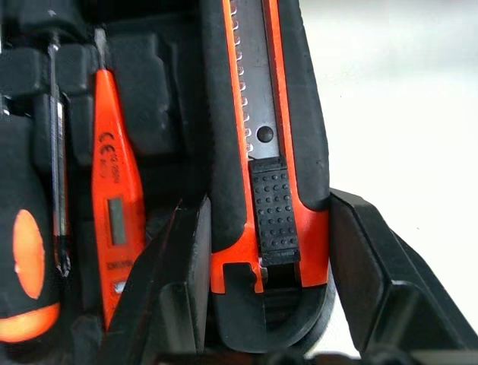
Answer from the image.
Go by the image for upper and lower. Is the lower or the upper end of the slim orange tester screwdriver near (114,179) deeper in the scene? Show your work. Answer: Ends: upper (105,29); lower (124,325)
Axis, lower to upper (right, down, forward): [-0.13, -0.98, 0.17]
Result: the upper end
